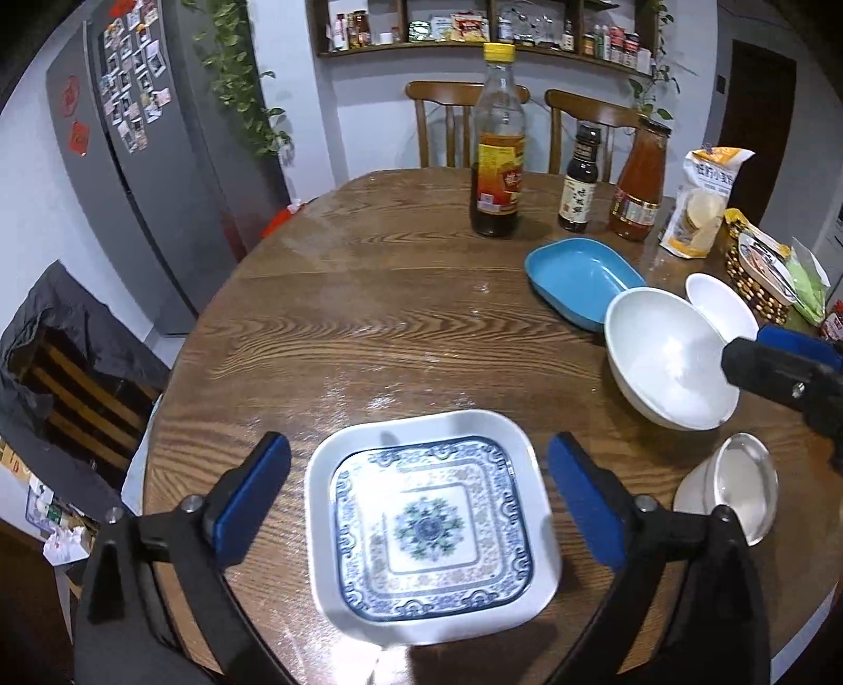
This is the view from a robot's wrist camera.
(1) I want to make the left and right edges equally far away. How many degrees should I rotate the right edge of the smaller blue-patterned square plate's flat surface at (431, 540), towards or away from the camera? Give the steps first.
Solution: Normal (right, down, forward): [-0.07, -0.61, -0.79]
Result: Turn it 3 degrees away from the camera.
